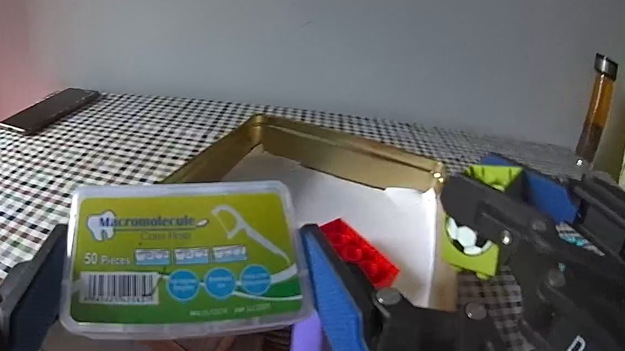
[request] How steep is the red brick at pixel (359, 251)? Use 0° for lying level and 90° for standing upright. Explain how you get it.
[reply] Ends: right (393, 282); left (323, 220)
Axis, left to right (right, down, forward): (0.64, 0.47, -0.60)
Up: (0.16, -0.85, -0.51)
Result: 1 degree
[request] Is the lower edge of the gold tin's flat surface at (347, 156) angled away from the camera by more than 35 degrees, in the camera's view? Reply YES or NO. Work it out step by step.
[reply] Normal (right, down, forward): (-0.29, 0.45, -0.84)
Result: NO
